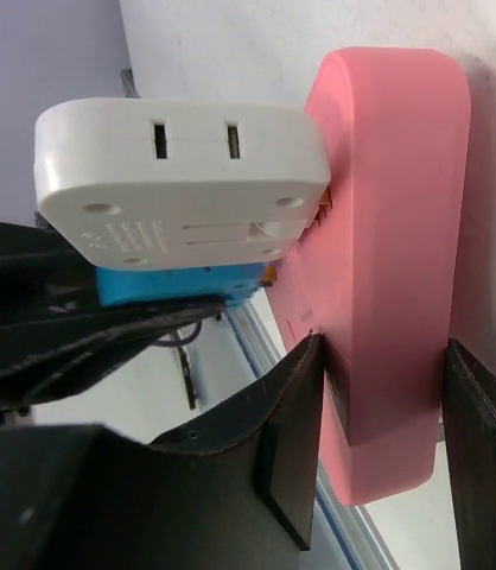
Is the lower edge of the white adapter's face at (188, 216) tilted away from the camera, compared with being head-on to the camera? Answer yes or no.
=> Yes
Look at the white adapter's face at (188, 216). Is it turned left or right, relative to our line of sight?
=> Right
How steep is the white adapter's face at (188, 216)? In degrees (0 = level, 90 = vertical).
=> 79°
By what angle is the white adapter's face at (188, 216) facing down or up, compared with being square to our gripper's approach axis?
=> Down by 29°
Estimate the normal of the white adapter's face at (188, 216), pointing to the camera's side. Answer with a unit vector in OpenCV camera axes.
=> [0.13, 0.96, -0.24]
